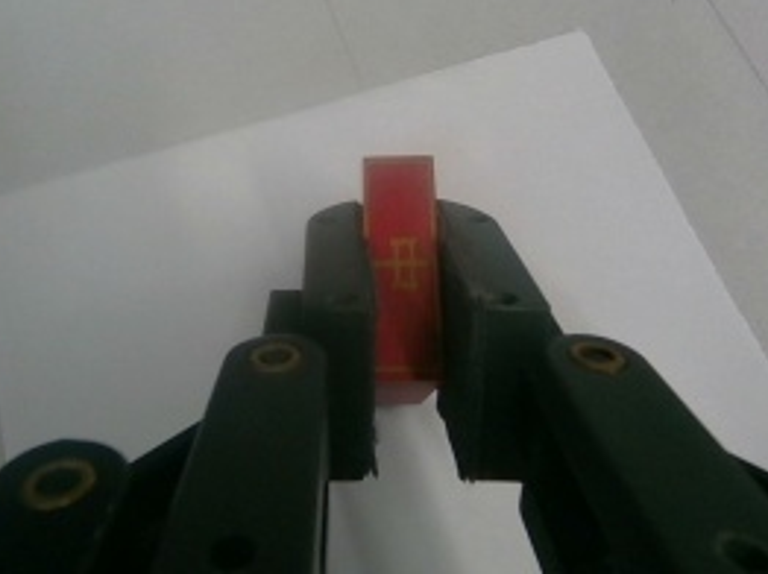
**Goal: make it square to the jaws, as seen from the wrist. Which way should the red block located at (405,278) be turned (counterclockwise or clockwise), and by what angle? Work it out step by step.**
Ends: upper (395,158); lower (415,402)
Axis, lower to upper (right, down, forward): x=-0.06, y=-0.95, z=0.29
Fingers: x=-0.07, y=-0.40, z=0.91
Result: Turn it 3 deg CW.

